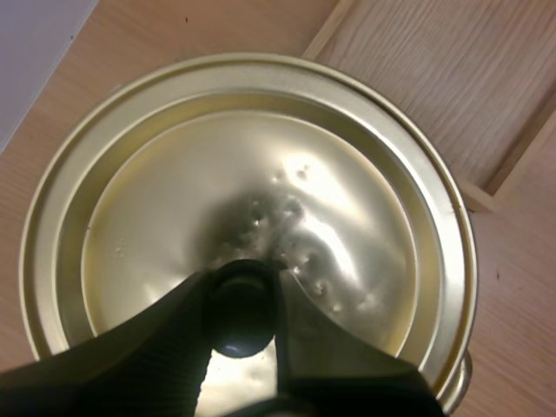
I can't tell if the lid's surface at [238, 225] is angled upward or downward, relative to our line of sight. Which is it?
Down
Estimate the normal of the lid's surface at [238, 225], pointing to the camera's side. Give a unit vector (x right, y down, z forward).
(-0.01, 0.10, -0.99)
